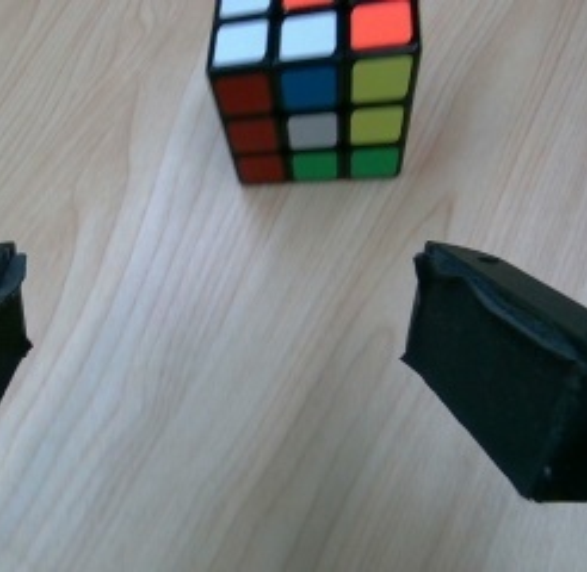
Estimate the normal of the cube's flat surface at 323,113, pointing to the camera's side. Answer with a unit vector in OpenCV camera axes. (-0.03, 0.90, -0.44)
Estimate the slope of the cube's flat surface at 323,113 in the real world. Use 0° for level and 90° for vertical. 86°
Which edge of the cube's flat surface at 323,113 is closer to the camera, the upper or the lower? the upper edge
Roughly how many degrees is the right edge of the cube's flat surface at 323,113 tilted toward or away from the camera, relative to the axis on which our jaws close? toward the camera by 7°
